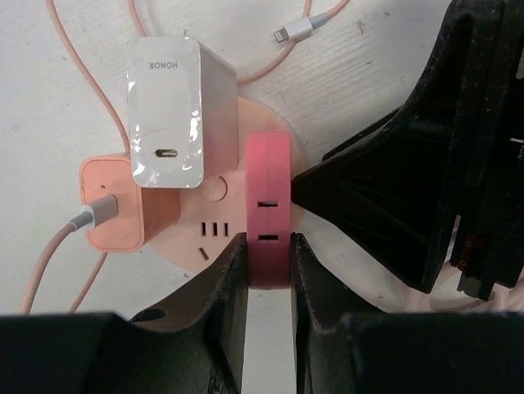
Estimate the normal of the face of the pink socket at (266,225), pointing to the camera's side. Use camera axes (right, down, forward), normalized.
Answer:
x=-0.05, y=0.20, z=-0.98
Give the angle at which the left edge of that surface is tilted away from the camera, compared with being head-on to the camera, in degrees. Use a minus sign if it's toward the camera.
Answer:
2
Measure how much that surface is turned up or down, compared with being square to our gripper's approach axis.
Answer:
Up by 39°.
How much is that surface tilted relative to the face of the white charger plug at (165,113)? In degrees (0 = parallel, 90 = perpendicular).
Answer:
6°.
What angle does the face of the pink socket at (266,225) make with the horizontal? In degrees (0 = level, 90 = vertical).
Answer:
6°.
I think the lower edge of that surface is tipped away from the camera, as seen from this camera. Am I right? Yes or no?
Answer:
Yes.
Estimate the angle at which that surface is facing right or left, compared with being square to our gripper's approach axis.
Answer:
Right by 1°.
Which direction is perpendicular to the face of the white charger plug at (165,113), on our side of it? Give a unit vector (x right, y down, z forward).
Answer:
x=-0.16, y=0.19, z=-0.97
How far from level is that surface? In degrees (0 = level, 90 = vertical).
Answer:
0°.
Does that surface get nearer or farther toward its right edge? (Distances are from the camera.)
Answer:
Nearer.
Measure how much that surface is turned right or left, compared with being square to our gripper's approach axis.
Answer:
Left by 7°.
